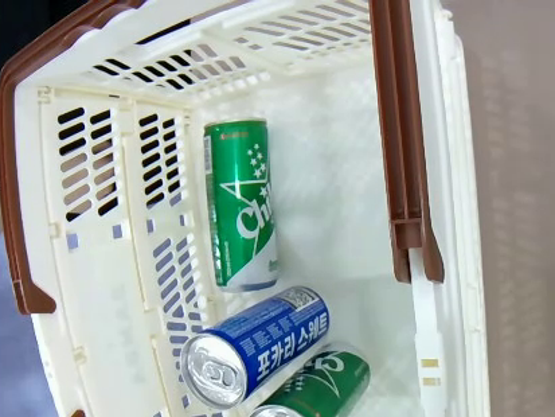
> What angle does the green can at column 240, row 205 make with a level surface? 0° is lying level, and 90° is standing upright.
2 deg
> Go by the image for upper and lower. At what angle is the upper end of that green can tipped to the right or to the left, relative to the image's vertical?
to the left by 6 deg
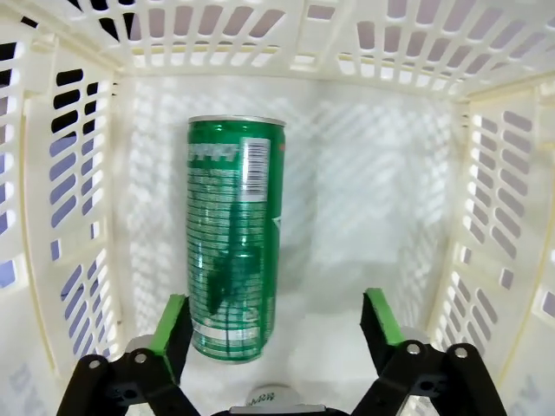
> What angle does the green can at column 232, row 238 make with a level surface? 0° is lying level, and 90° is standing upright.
2 deg
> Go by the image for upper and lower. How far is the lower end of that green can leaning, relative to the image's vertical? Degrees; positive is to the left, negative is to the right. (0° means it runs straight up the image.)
2
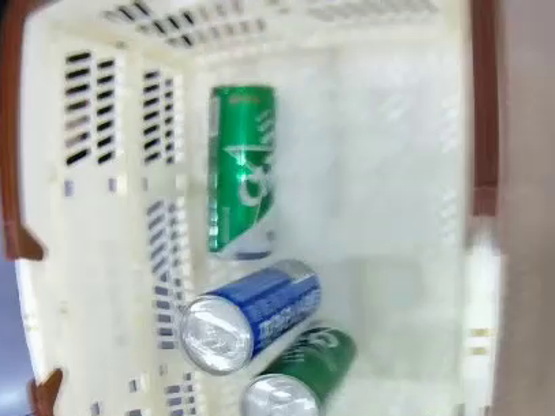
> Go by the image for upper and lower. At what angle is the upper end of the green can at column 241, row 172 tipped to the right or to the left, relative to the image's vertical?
to the right by 1 deg
